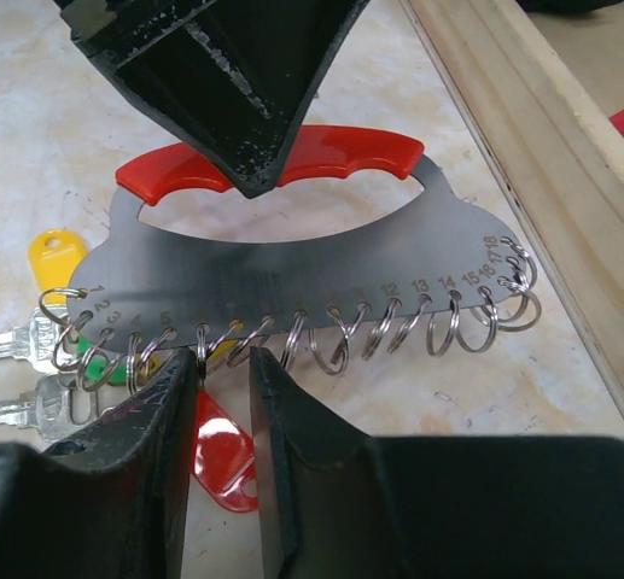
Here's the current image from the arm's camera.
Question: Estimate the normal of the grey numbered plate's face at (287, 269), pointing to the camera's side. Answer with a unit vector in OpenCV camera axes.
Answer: [0.14, -0.52, -0.84]

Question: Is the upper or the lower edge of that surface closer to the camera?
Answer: lower

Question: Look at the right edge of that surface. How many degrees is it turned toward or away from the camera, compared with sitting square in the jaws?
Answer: 0°

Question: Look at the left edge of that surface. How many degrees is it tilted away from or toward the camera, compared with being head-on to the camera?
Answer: 7° toward

